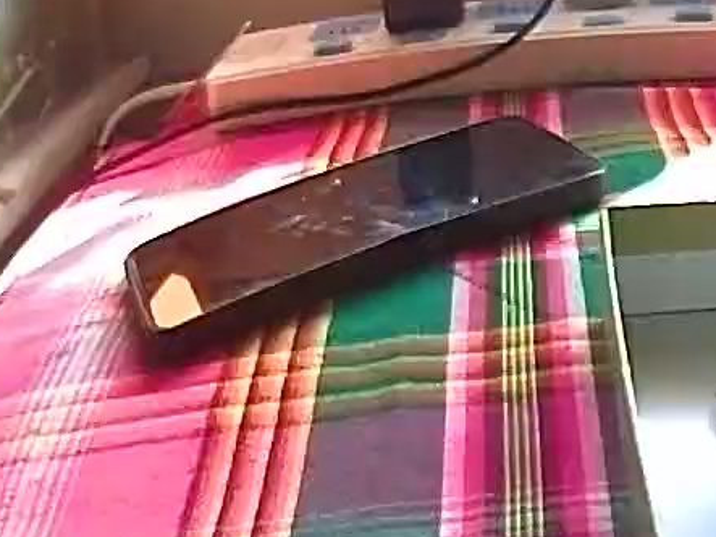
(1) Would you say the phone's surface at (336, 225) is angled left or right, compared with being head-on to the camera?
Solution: left
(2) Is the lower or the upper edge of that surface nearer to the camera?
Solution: lower
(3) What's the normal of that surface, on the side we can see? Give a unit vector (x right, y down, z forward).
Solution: x=-0.19, y=-0.86, z=-0.47
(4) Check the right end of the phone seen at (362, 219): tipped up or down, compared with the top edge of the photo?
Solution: up
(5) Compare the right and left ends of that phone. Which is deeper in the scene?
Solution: right
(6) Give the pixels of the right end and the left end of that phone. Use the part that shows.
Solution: (598, 147) and (133, 311)
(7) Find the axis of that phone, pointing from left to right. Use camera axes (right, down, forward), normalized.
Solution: x=0.92, y=-0.31, z=0.22
